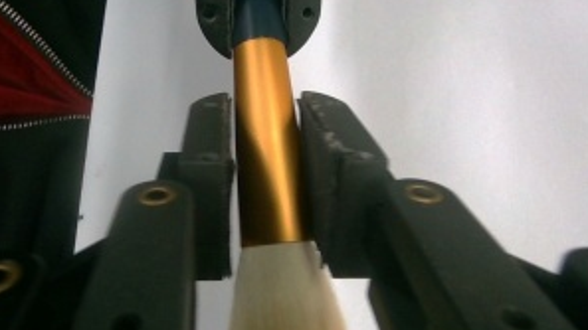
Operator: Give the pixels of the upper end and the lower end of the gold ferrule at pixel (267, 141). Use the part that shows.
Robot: (261, 39) and (273, 244)
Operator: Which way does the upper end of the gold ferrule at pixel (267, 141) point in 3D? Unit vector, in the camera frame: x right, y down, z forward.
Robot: (-0.07, -0.97, 0.24)
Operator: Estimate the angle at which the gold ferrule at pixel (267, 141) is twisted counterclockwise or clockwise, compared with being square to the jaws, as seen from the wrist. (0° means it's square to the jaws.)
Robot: Counterclockwise by 3 degrees.
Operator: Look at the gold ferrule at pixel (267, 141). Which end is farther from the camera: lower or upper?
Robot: The upper end.
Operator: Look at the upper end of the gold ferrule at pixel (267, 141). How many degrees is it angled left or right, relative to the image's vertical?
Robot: Left by 3 degrees.
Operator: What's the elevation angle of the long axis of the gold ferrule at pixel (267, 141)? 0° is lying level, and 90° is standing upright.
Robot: 1 degree.
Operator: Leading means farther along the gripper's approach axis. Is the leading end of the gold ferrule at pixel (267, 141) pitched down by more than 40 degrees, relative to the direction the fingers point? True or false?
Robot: False.
